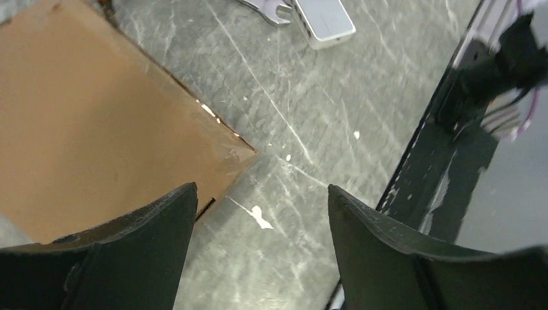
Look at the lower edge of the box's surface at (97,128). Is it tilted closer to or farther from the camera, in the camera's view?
Closer
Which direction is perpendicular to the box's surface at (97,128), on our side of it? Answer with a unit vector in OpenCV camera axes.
[0.22, -0.23, -0.95]
